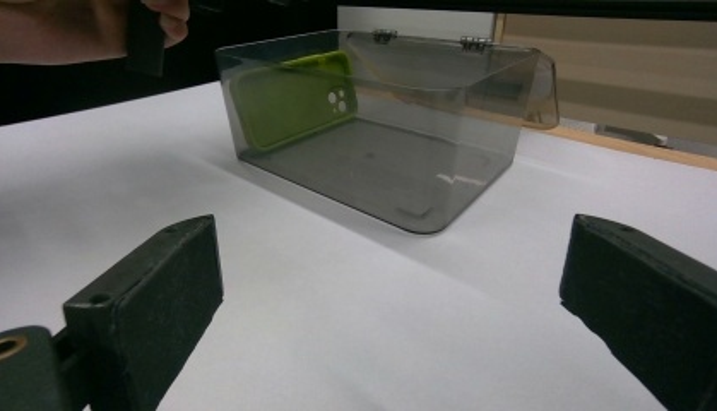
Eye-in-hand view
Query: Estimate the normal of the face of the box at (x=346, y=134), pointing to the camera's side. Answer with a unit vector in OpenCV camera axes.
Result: x=-0.62, y=0.44, z=-0.65
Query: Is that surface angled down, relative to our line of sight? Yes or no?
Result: Yes.
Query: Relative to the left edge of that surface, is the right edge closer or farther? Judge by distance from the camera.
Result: Closer.
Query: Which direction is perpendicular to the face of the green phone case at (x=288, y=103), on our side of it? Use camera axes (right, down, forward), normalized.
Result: x=-0.63, y=0.43, z=-0.65
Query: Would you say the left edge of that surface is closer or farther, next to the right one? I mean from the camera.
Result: Farther.
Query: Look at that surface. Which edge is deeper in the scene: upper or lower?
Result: Lower.
